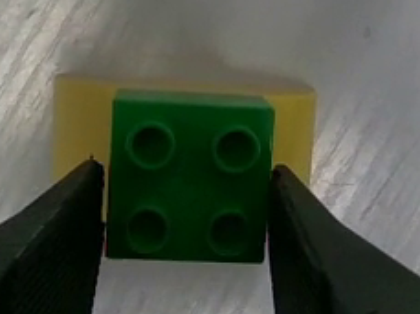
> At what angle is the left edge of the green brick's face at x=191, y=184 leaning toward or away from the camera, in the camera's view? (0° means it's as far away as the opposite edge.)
1° toward
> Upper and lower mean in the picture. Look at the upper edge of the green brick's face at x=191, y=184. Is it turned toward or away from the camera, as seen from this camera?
toward
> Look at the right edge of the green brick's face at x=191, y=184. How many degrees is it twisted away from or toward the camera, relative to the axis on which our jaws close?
3° away
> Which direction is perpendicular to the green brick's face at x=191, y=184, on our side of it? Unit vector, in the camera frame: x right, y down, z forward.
x=0.05, y=0.18, z=-0.98
